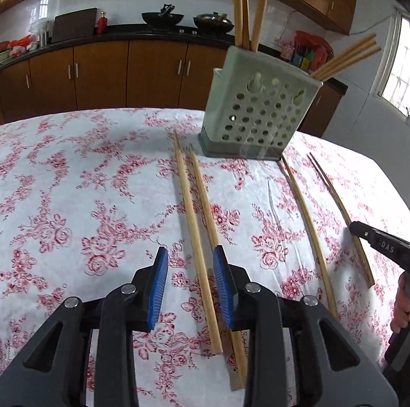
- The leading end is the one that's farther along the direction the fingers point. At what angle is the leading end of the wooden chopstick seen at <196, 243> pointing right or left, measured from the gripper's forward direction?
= 11 degrees left.
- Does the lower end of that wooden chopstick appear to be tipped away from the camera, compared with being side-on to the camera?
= No.
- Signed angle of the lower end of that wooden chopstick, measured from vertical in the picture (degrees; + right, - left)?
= 11
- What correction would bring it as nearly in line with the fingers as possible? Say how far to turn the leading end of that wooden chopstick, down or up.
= Turn it 37 degrees down.
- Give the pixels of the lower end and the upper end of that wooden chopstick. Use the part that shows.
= <218, 353> and <174, 130>
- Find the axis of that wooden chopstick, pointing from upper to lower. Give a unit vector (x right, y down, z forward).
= (0.20, 0.78, -0.59)
